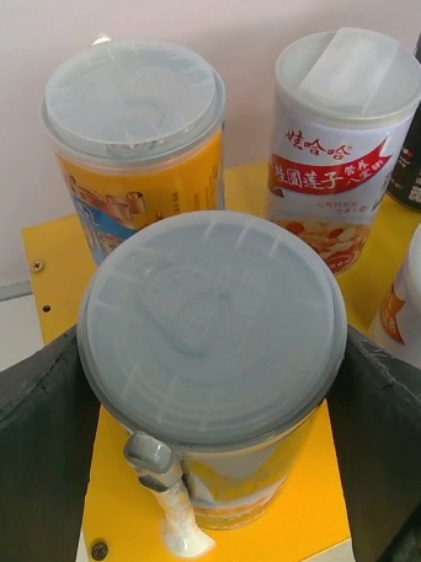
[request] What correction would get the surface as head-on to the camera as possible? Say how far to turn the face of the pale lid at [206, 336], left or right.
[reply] Turn it 3 degrees right.
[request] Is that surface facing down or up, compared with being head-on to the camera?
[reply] Up.
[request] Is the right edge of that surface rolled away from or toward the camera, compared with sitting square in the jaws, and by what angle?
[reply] 1 degree toward the camera.
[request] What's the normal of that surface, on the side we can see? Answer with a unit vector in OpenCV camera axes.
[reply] [-0.04, -0.49, -0.87]
